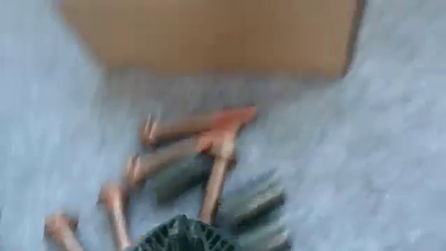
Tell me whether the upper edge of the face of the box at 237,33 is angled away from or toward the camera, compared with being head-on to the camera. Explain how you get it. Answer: Normal (right, down, forward): x=-0.20, y=0.86, z=-0.48
Result: toward the camera
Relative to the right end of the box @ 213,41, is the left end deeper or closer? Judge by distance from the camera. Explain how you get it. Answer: Ends: left 65,41; right 357,41
Axis, right to left (right, down, forward): x=-0.95, y=-0.07, z=0.30
Result: deeper
